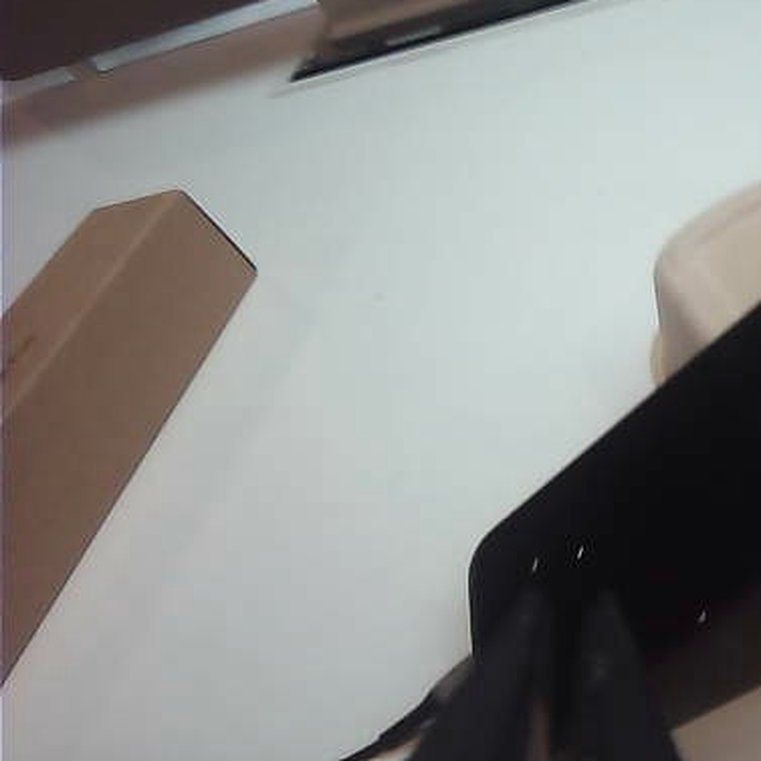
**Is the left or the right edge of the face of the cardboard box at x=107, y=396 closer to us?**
the left edge

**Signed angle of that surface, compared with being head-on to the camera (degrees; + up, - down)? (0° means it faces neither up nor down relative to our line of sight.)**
6

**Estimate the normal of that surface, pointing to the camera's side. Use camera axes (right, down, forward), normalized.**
[0.79, -0.09, -0.61]

